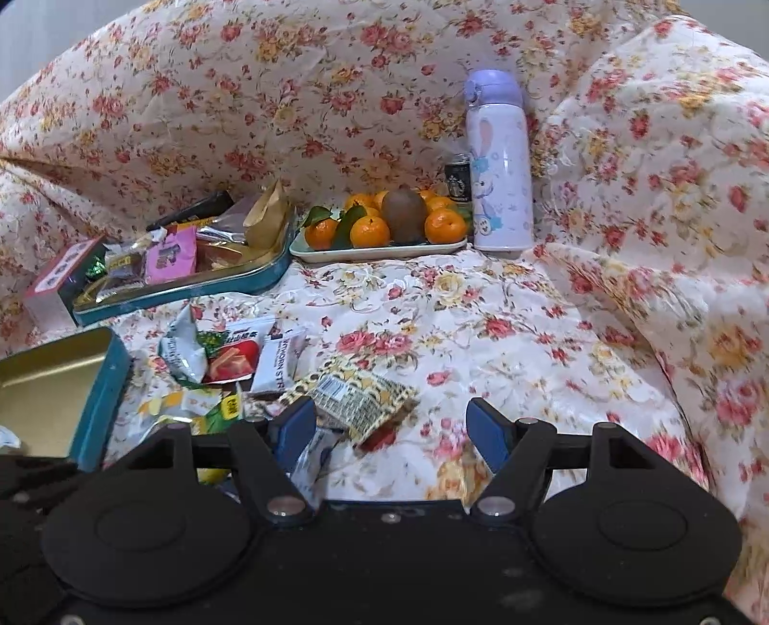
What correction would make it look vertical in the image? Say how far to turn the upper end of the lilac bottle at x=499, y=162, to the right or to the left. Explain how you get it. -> Ends: upper x=487, y=69; lower x=504, y=257
Result: Turn it right by 5°
